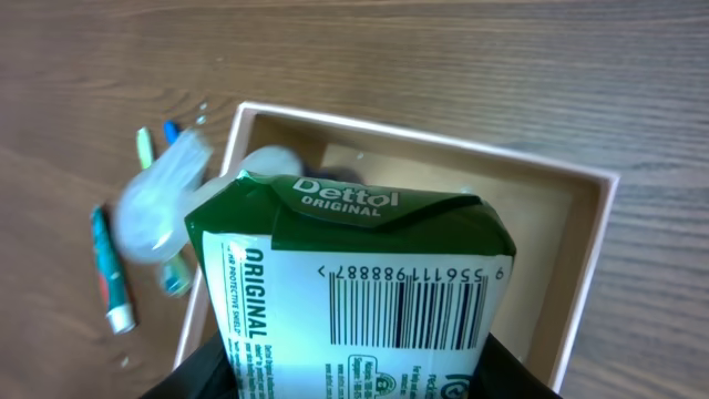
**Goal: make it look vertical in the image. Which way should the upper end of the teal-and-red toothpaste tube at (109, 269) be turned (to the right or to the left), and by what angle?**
turn it to the right by 13 degrees

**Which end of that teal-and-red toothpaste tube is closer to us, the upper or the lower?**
the lower end

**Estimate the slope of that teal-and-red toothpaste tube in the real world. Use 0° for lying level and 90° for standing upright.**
2 degrees

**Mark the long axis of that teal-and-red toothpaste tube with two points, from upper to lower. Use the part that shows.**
(94, 207) and (124, 332)

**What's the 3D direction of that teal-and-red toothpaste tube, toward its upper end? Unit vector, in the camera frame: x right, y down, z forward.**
[-0.42, -0.86, 0.29]

